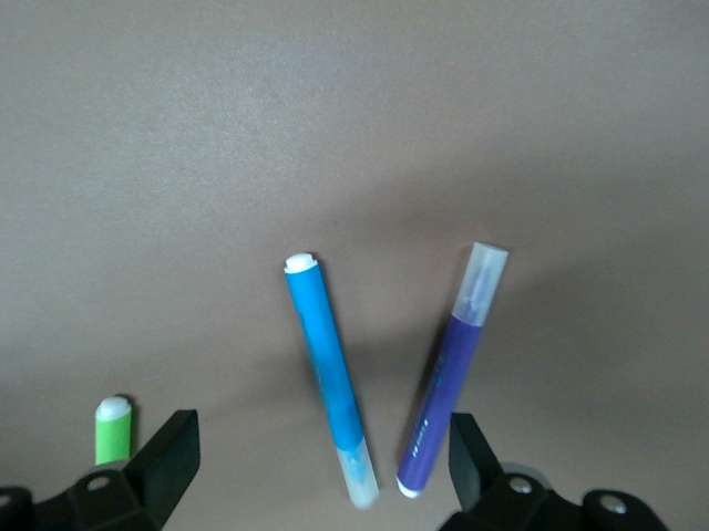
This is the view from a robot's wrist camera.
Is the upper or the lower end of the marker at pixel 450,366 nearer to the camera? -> Upper.
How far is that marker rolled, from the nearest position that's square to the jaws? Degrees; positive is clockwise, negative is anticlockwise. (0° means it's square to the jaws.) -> 15
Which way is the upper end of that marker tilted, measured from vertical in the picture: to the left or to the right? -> Right.
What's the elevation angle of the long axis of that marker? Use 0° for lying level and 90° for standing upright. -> 0 deg.
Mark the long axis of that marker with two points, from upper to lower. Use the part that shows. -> 489,246 and 407,496
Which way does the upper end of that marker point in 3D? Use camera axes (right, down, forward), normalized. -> x=0.24, y=-0.95, z=-0.22
